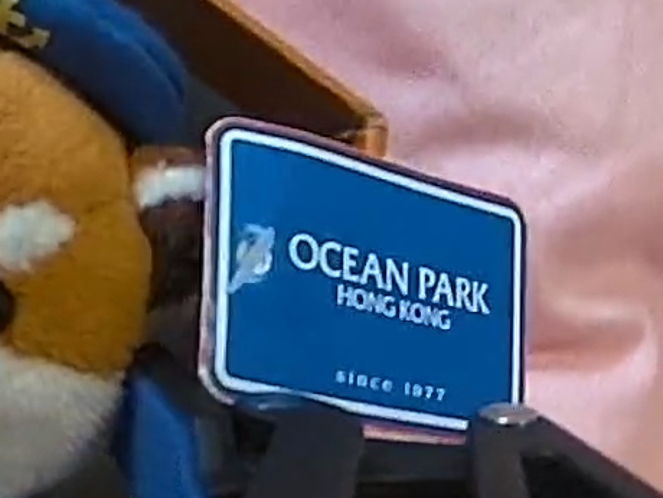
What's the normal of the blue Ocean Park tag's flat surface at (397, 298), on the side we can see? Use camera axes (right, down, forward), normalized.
[0.63, -0.26, -0.73]
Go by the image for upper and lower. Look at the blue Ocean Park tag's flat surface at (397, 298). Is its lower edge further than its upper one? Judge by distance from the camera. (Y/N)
N
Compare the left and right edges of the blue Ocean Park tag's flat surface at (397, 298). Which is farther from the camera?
right
